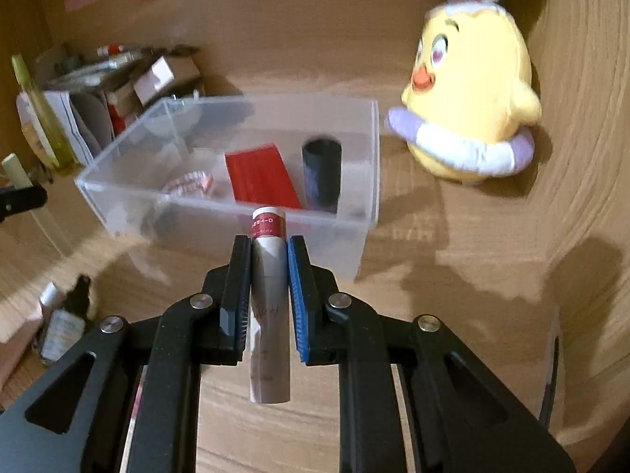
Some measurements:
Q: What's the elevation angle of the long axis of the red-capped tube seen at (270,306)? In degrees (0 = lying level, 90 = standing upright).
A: 20 deg
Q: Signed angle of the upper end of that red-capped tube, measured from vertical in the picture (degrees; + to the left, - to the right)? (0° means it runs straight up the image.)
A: 2
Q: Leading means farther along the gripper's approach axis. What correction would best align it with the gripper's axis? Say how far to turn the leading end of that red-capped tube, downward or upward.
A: turn it 44 deg downward
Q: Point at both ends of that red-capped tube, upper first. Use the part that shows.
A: (267,206) and (272,404)
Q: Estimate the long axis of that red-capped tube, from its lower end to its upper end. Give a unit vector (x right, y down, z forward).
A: (-0.10, -0.95, 0.31)
